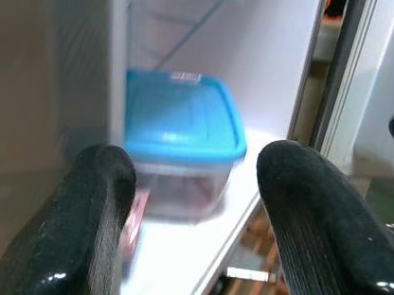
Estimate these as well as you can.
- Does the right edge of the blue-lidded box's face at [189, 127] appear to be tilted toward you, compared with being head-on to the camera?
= nope
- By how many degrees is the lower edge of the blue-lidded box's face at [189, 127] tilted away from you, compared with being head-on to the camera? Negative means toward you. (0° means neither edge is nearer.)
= -61
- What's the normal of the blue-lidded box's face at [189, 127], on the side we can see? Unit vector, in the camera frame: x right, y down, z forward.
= [0.11, -0.85, -0.52]
